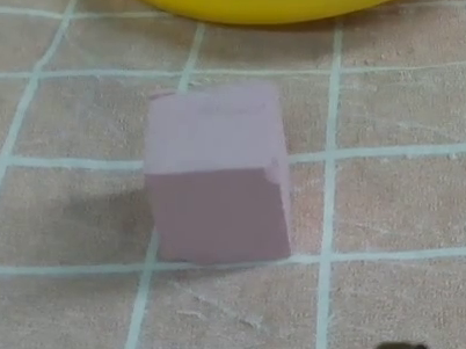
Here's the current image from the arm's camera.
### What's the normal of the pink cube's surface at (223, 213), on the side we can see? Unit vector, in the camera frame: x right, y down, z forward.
(-0.08, 0.68, -0.73)

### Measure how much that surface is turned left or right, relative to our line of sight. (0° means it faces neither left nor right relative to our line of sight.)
7 degrees left

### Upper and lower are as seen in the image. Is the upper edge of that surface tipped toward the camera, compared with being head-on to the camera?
yep

